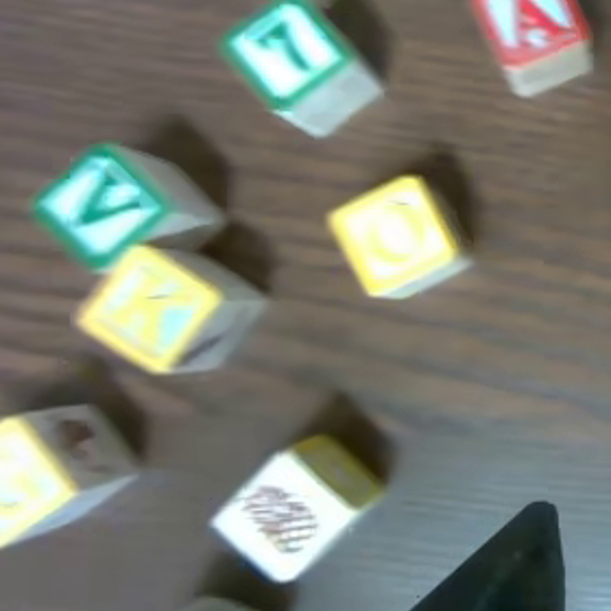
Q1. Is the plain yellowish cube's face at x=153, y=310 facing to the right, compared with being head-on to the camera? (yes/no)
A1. no

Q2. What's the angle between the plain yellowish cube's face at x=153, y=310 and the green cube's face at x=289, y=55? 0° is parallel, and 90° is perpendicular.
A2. 1°

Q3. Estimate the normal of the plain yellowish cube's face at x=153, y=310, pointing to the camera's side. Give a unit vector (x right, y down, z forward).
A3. x=-0.39, y=-0.02, z=-0.92

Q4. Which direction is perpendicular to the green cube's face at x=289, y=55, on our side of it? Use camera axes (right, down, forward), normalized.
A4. x=-0.38, y=-0.01, z=-0.92

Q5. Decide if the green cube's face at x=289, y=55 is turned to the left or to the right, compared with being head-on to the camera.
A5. to the left

